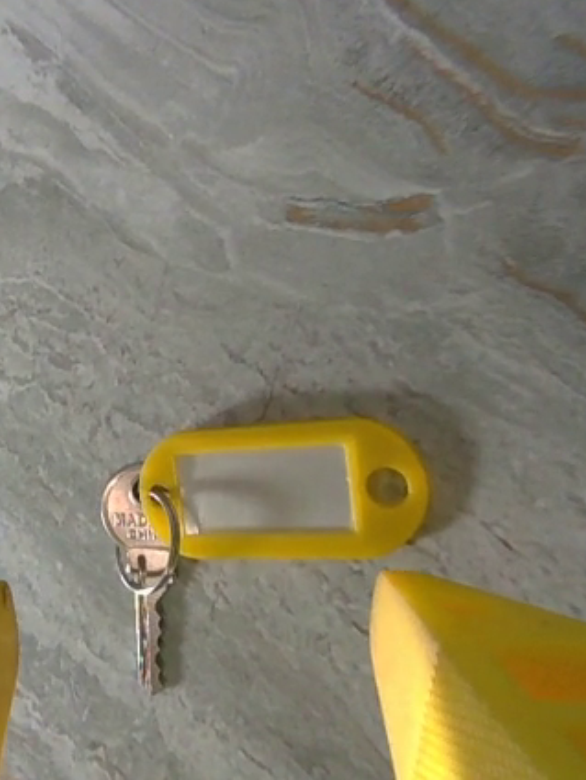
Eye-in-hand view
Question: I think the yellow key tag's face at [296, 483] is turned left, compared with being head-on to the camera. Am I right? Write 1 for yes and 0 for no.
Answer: 1

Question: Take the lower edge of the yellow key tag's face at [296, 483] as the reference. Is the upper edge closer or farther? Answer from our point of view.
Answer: Closer.

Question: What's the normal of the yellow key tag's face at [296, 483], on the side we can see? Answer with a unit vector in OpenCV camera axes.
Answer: x=-0.28, y=0.18, z=-0.95

